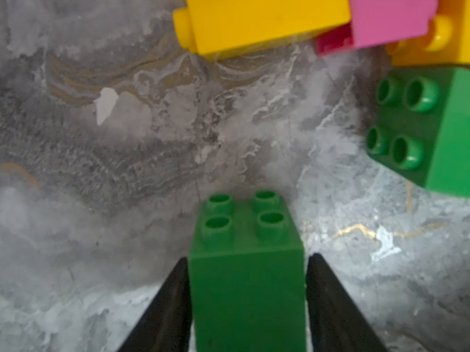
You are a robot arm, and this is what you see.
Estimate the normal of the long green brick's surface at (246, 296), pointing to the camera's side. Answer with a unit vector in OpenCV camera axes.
(-0.06, 0.32, -0.95)

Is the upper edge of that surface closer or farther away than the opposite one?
closer

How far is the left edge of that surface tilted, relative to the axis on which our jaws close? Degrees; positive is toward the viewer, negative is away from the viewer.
-1

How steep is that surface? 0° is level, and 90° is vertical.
4°

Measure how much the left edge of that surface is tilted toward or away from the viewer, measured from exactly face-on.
away by 1°

